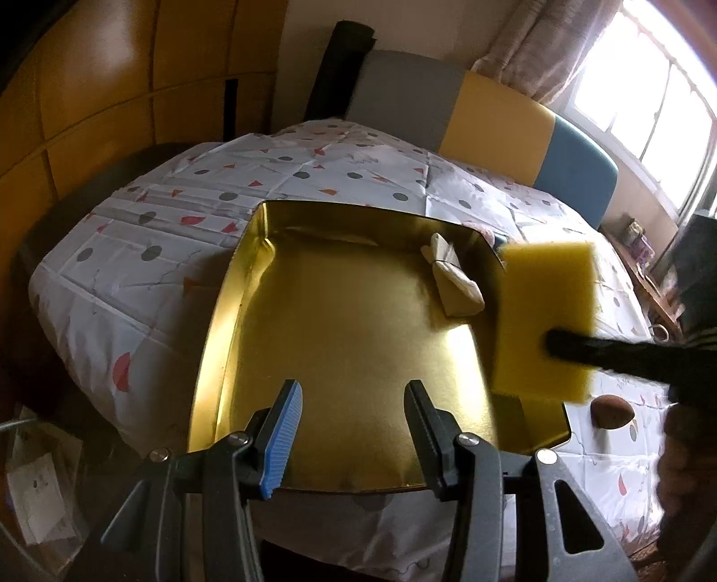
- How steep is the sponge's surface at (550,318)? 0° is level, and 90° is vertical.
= 77°.
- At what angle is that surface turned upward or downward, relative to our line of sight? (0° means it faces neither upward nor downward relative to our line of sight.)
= Downward by 9°.
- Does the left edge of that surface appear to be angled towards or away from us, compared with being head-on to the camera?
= Away from us.
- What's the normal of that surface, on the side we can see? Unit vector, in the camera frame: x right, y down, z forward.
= [-0.79, 0.10, -0.61]
